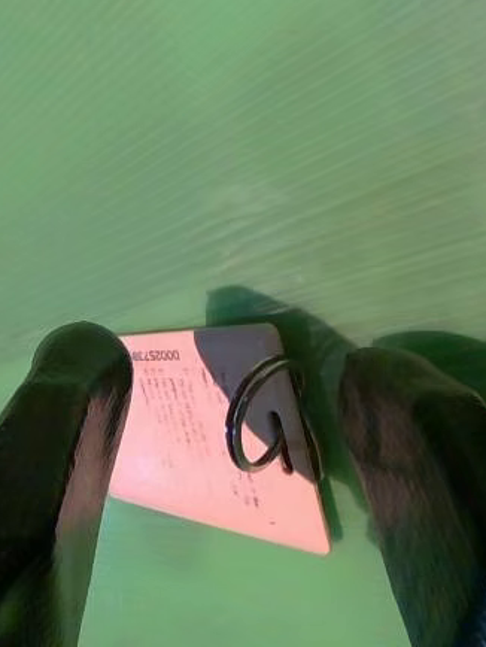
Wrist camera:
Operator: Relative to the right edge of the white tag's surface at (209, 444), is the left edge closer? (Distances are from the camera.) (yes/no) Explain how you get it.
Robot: Normal (right, down, forward): x=-0.62, y=0.27, z=-0.73
Result: No.
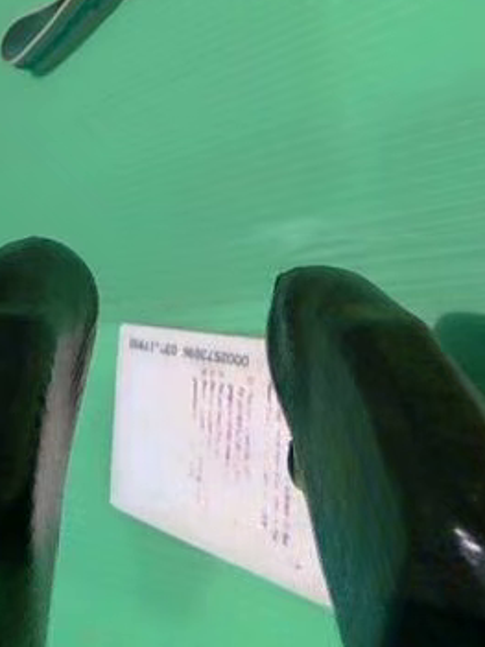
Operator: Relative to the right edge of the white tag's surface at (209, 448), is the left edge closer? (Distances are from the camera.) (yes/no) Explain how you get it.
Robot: Normal (right, down, forward): x=-0.69, y=-0.02, z=-0.73
Result: No.
